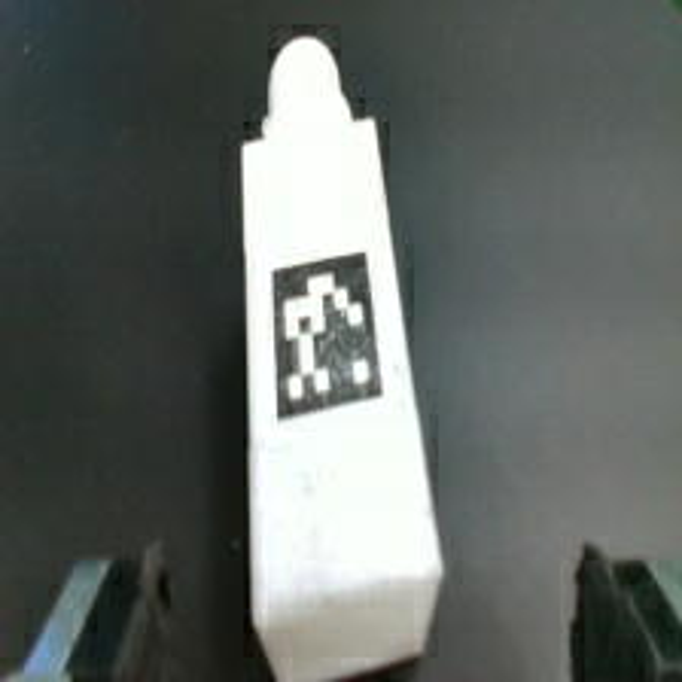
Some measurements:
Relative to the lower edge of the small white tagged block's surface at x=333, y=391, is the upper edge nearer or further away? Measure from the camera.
further away

